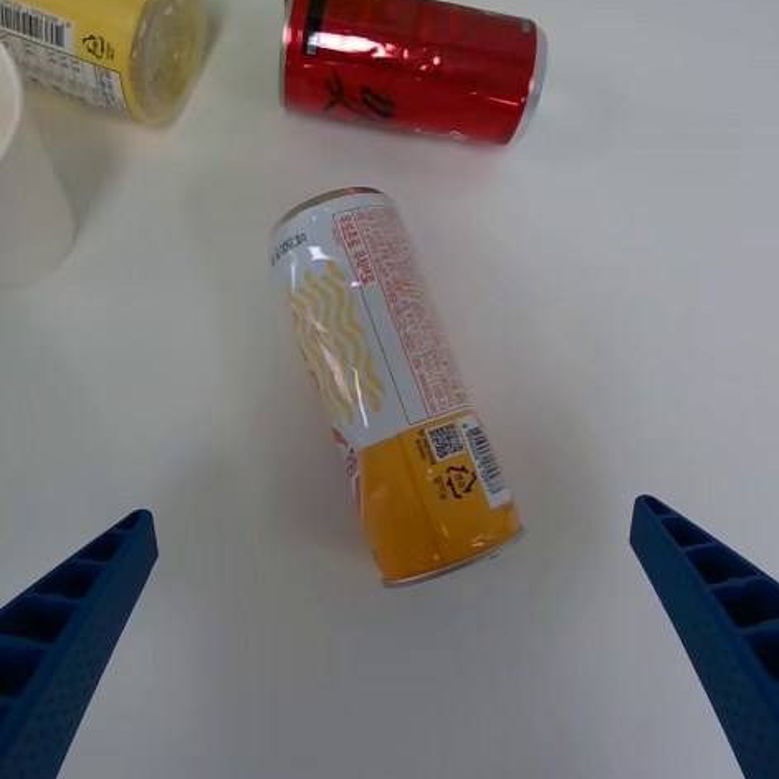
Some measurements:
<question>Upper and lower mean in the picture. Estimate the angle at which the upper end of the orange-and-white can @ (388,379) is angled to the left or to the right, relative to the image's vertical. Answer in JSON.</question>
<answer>{"direction": "left", "degrees": 19}</answer>
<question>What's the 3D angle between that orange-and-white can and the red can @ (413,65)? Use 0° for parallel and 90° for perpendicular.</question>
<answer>65°.</answer>
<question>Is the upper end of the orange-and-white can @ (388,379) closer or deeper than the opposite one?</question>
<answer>Deeper.</answer>
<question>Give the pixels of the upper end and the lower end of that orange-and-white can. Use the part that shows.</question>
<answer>(325,195) and (454,569)</answer>
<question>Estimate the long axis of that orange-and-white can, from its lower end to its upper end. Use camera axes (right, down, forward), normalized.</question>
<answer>(-0.32, -0.94, 0.14)</answer>
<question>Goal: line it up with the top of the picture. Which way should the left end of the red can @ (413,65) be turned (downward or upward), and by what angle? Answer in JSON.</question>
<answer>{"turn": "down", "degrees": 11}</answer>
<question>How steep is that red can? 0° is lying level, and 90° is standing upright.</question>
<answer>0°.</answer>
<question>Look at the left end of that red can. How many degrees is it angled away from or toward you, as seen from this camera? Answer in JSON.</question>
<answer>{"direction": "toward", "degrees": 4}</answer>
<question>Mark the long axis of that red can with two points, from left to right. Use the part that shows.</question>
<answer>(282,41) and (541,90)</answer>
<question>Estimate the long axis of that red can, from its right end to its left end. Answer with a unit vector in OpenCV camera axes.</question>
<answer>(-0.98, -0.13, -0.11)</answer>
